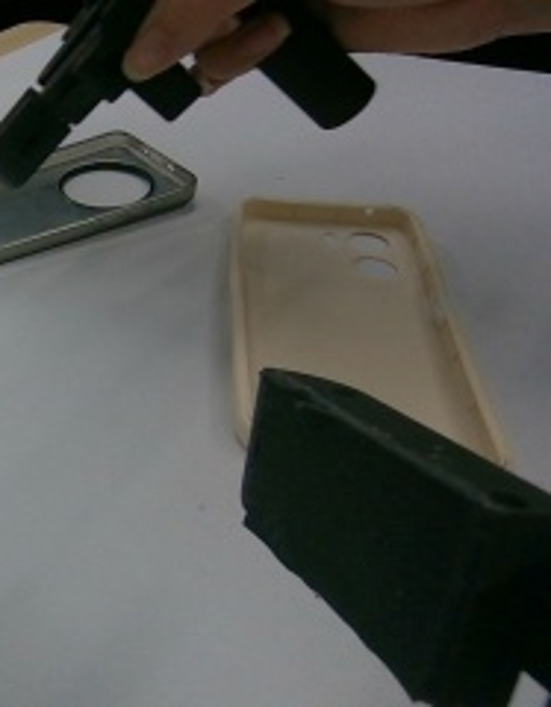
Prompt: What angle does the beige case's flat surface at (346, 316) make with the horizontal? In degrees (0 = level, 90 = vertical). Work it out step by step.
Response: Normal (right, down, forward): [0.23, -0.73, -0.64]
Up: [0.25, -0.73, -0.63]
Result: 1°.

